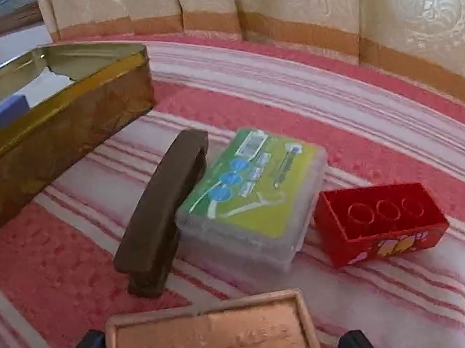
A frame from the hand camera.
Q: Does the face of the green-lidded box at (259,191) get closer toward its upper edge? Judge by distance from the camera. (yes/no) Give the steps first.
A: Normal (right, down, forward): [-0.01, -0.76, -0.65]
Result: no
